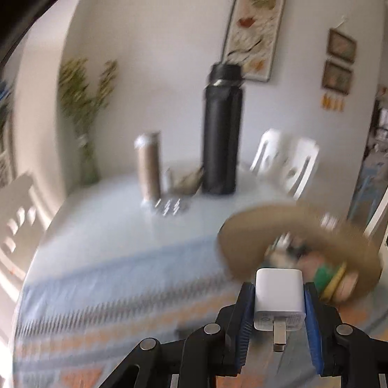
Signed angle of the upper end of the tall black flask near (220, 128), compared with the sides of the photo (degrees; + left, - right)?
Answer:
-4
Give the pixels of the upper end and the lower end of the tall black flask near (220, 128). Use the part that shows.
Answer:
(227, 62) and (217, 195)
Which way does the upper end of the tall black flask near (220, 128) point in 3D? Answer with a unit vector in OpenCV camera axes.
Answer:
x=-0.05, y=-0.93, z=-0.36
